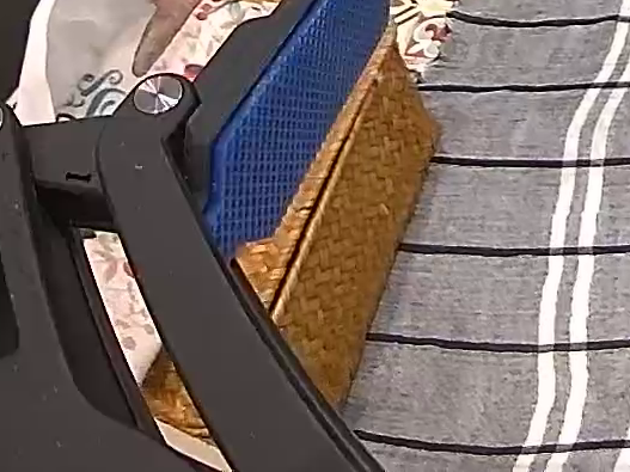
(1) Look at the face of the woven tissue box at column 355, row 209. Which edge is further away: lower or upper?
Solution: The lower edge.
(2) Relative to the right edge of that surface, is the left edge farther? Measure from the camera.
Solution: No.
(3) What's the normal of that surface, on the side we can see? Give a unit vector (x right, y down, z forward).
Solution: [0.84, 0.20, -0.51]
